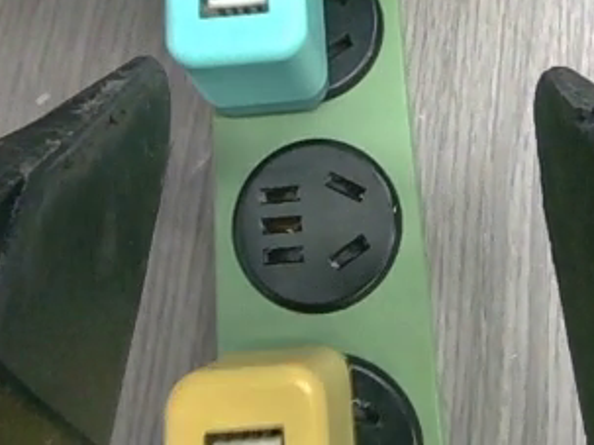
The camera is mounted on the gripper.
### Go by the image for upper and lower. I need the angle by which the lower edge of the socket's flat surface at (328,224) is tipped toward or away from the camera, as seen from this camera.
3 deg toward.

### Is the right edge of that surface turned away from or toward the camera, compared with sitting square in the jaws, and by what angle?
2 deg toward.

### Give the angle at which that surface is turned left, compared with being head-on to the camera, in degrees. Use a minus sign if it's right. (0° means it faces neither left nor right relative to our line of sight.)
5

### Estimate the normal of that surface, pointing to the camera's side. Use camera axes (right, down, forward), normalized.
[-0.11, -0.06, -0.99]

